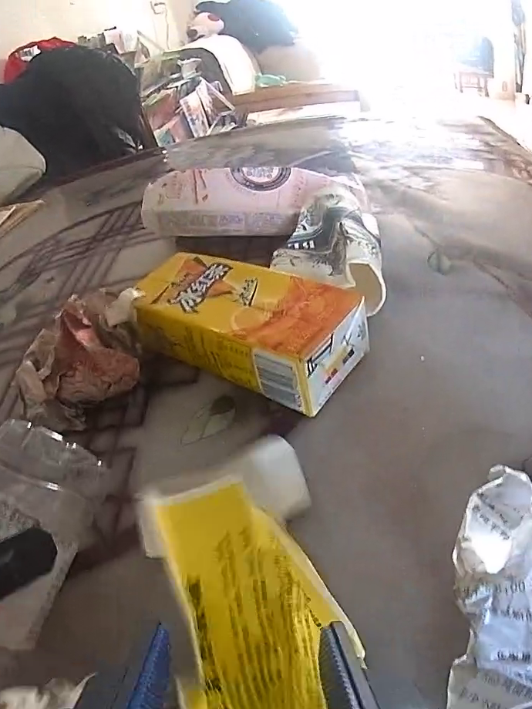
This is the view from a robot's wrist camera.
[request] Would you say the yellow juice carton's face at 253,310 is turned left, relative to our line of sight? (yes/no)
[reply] Yes.
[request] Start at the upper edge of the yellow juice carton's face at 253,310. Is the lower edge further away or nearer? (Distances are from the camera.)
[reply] Nearer.
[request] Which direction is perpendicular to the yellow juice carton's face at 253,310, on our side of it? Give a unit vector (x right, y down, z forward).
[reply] (-0.19, -0.73, -0.66)
